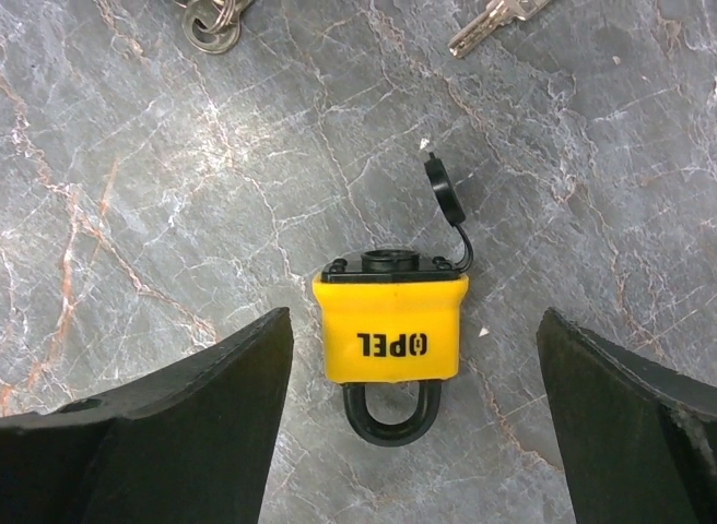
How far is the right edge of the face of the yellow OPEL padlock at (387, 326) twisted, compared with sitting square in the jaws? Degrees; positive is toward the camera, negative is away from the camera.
-4
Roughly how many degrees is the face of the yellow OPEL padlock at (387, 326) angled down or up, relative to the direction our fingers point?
42° up
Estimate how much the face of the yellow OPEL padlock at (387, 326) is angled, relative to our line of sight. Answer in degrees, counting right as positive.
0
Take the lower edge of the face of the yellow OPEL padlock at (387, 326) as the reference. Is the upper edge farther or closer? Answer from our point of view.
closer
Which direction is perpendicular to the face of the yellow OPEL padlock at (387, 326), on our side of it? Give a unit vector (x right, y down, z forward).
x=-0.06, y=0.15, z=-0.99
